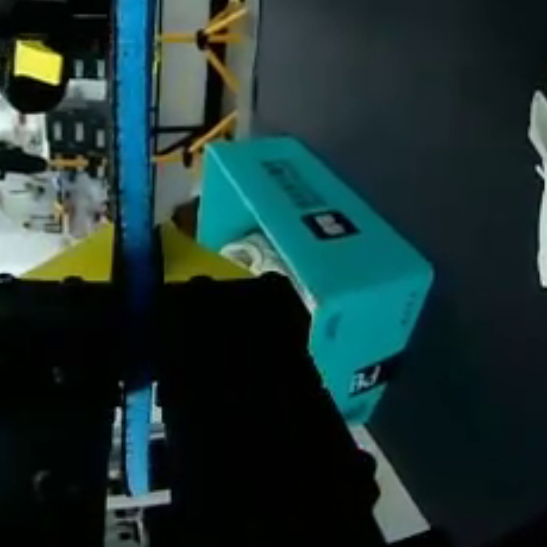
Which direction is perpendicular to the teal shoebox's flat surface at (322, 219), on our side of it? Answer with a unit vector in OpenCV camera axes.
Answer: [0.13, -0.78, -0.61]
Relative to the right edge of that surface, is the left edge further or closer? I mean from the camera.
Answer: Closer
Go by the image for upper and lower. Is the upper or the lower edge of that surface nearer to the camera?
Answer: Lower
